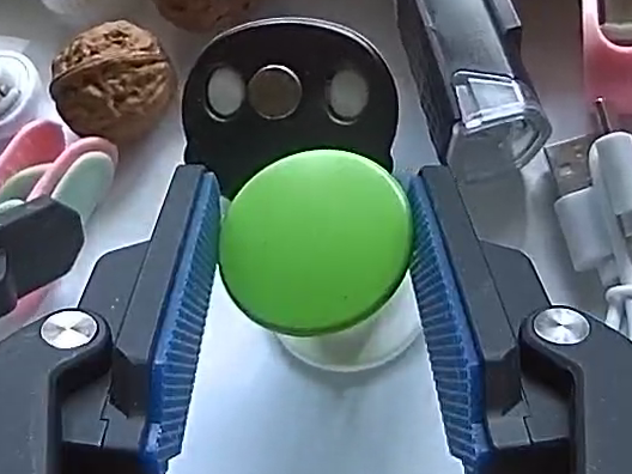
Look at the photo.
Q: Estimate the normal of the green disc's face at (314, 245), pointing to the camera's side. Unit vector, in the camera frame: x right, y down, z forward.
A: [-0.18, -0.34, -0.92]
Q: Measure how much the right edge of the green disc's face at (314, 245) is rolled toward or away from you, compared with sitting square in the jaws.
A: Toward by 11 degrees.
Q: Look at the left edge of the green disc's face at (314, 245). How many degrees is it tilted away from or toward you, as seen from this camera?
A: Away by 11 degrees.
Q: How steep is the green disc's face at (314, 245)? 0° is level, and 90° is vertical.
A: 5 degrees.
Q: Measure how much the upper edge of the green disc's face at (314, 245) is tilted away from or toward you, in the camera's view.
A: Away by 19 degrees.
